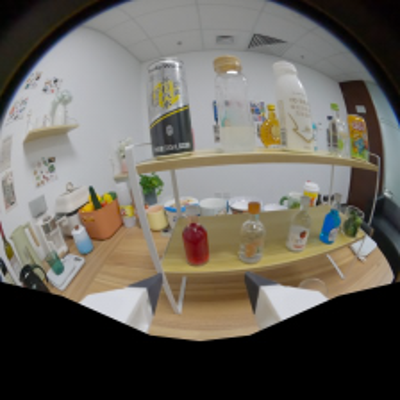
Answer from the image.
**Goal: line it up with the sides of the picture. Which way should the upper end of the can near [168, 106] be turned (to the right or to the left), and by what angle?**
Turn it 7 degrees right.

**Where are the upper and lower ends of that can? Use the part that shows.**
[163, 58] and [175, 156]

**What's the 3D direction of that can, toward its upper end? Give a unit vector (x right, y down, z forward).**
(-0.13, -0.93, -0.35)

